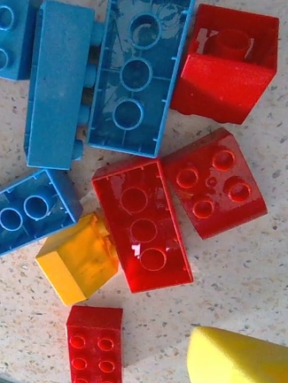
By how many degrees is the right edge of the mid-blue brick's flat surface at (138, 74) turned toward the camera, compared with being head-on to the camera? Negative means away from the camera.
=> 3
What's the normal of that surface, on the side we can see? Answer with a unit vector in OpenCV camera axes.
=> [-0.03, 0.31, -0.95]
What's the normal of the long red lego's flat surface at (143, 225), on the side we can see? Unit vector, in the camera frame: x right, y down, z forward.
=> [0.02, 0.27, -0.96]
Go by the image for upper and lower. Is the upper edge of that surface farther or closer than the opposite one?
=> Closer
